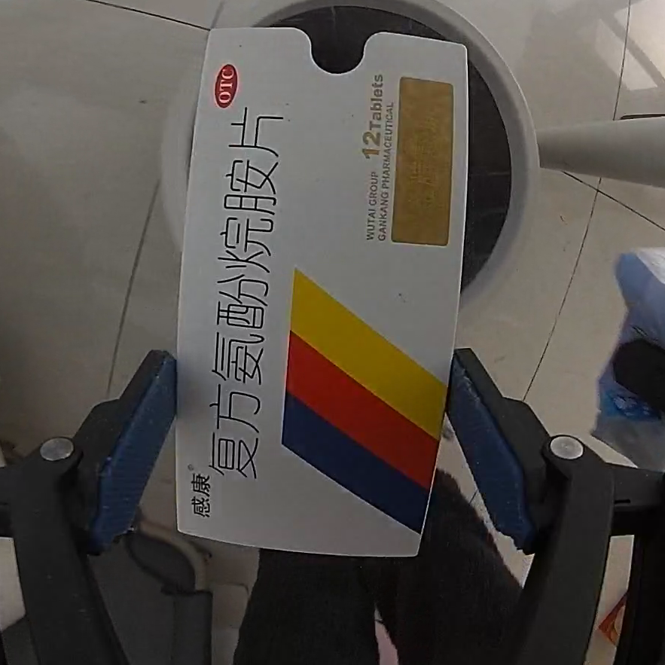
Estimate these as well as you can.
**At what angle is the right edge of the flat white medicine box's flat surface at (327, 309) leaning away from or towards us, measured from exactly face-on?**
towards by 2°

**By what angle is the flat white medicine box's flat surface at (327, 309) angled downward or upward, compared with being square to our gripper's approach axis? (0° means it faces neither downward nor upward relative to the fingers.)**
up by 18°

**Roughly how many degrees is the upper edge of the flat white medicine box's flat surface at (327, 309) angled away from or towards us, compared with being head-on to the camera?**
towards by 7°

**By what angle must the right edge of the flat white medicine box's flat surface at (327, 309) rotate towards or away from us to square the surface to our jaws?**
turn it away from us by 5°

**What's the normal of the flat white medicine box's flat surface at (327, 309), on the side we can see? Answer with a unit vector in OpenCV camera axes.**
x=-0.03, y=0.17, z=-0.98

